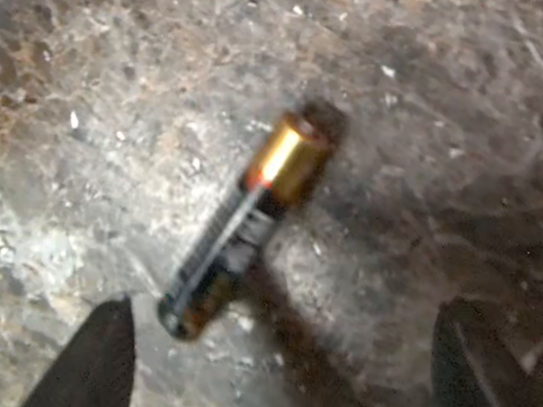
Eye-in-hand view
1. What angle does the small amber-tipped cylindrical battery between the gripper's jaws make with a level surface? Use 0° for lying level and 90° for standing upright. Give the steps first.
Ends: upper (317, 122); lower (168, 332)
Axis, lower to upper (right, down, forward): x=0.57, y=-0.71, z=-0.42
Up: x=-0.35, y=0.21, z=-0.91
Result: 2 degrees
